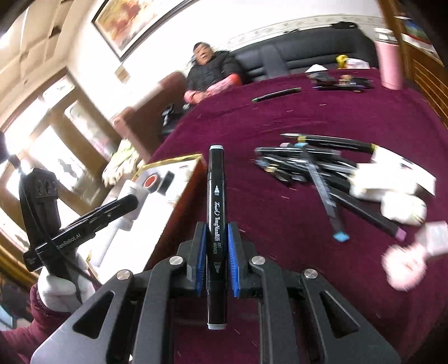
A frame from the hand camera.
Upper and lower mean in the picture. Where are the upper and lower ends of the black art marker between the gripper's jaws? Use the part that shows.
<217, 145> and <217, 329>
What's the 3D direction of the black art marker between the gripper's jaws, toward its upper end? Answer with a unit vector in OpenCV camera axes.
[-0.02, -0.91, 0.42]
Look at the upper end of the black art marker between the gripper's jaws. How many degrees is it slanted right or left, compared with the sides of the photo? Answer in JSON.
{"direction": "none", "degrees": 0}
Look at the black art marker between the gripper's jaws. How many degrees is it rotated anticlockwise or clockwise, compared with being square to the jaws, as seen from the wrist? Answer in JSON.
{"direction": "none", "degrees": 0}
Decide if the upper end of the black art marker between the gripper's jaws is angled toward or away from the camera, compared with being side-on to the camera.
away
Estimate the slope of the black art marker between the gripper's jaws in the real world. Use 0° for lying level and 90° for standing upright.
17 degrees
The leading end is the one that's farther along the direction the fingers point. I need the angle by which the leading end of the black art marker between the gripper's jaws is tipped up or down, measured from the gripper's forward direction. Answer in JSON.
{"direction": "up", "degrees": 51}
